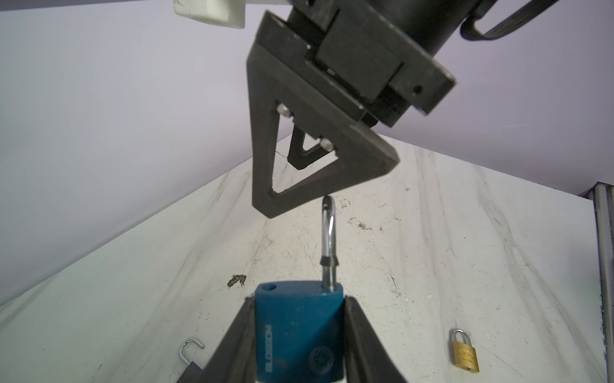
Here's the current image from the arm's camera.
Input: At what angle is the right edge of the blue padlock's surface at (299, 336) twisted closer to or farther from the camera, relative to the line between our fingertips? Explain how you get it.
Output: Normal (right, down, forward): [0.00, -0.05, -1.00]
Line between the fingertips: [1.00, 0.00, 0.04]
Result: Closer by 2 deg.
